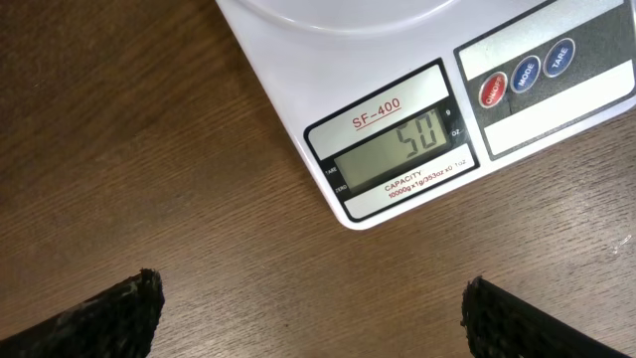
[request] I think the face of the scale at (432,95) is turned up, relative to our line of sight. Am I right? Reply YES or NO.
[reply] NO
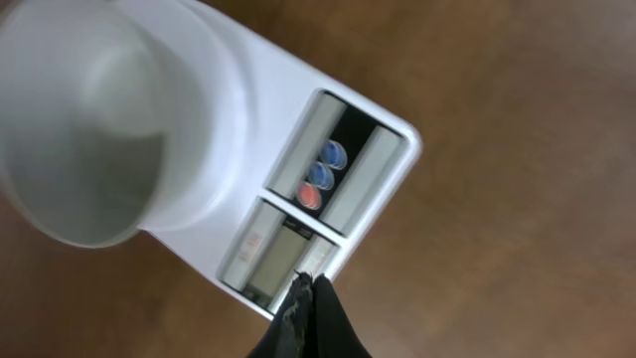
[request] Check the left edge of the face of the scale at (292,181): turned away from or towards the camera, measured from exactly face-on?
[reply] away
